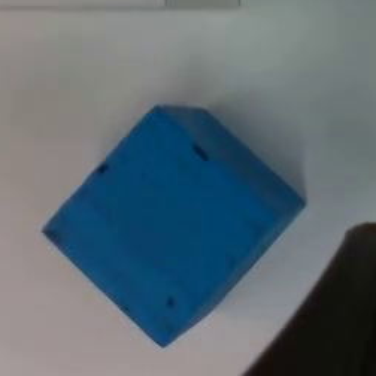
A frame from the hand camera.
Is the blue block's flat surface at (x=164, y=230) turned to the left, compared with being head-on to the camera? Yes
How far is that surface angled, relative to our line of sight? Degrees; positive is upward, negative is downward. -6
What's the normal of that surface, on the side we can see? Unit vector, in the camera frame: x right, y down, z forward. x=-0.30, y=0.06, z=-0.95
